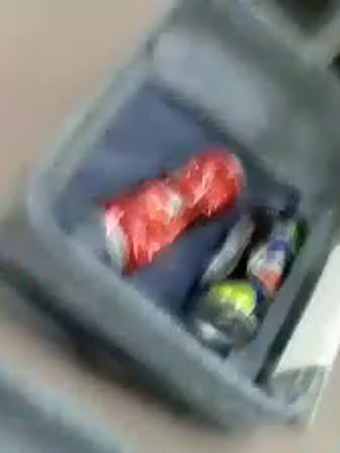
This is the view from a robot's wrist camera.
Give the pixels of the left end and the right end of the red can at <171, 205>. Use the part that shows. <103, 248> and <241, 163>
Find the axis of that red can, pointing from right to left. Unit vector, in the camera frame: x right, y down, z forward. x=-0.67, y=0.43, z=-0.61
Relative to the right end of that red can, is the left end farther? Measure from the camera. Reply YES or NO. NO
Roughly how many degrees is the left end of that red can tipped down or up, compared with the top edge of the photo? 31° down
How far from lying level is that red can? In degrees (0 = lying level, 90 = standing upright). 1°
